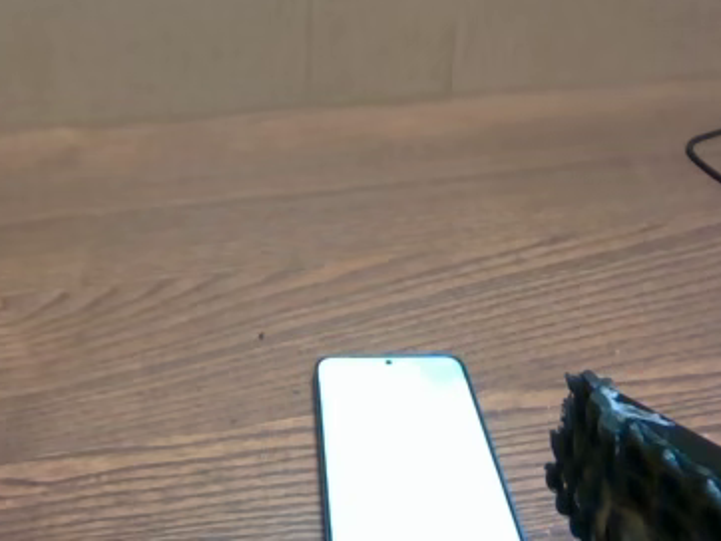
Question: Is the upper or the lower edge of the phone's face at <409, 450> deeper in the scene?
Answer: upper

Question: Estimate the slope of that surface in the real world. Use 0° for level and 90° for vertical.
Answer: 1 deg

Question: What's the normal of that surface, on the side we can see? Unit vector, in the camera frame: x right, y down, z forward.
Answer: [0.06, -0.79, -0.60]

